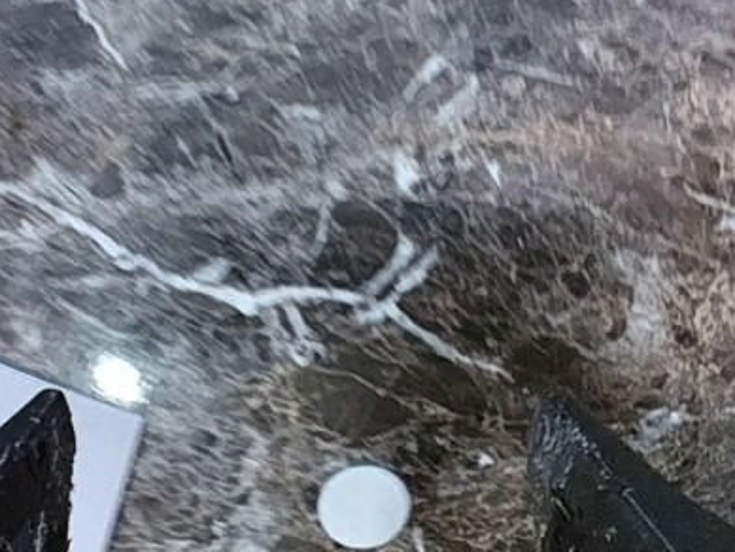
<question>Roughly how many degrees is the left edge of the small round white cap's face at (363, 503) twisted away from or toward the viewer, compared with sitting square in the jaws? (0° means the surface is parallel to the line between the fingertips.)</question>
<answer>away by 8 degrees</answer>
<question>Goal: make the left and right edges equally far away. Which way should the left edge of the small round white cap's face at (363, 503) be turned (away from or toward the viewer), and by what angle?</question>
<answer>turn it toward the viewer by 3 degrees</answer>
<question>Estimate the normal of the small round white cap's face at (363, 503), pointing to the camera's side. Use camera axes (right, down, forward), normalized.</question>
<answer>x=-0.04, y=-0.28, z=-0.96</answer>
